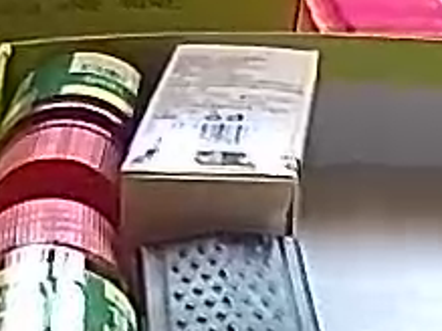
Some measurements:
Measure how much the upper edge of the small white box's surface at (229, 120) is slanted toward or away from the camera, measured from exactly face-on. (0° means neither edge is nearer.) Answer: away by 67 degrees
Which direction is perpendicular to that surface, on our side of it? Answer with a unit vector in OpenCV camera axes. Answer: [0.05, -0.91, -0.42]
